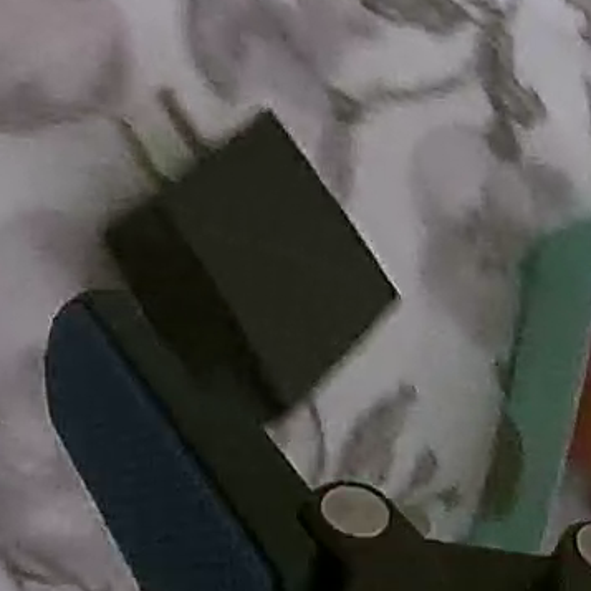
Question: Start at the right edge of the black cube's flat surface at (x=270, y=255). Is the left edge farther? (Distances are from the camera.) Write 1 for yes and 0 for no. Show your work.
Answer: Normal (right, down, forward): [0.58, -0.18, -0.79]
Result: 0

